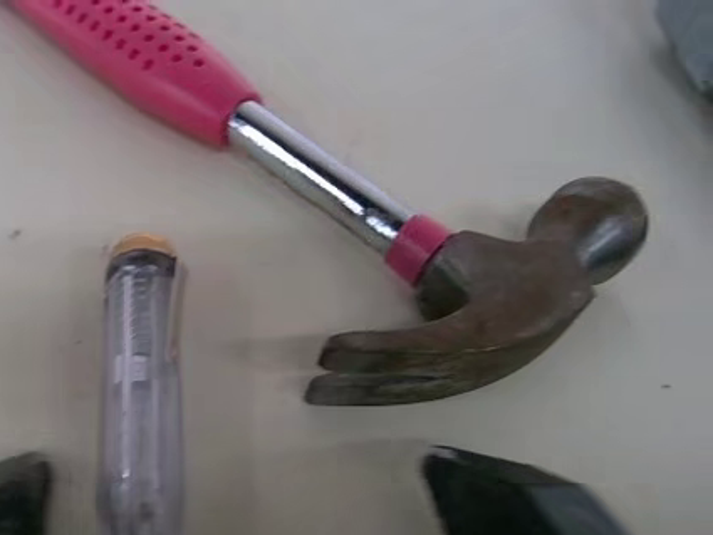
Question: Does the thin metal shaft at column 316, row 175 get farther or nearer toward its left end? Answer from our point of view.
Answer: Farther.

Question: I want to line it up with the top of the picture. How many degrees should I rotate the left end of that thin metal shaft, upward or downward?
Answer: Turn it down by 36°.

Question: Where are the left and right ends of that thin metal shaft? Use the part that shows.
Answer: column 233, row 115 and column 399, row 234

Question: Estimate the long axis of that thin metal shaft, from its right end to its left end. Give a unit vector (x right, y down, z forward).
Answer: (-0.76, -0.60, 0.25)

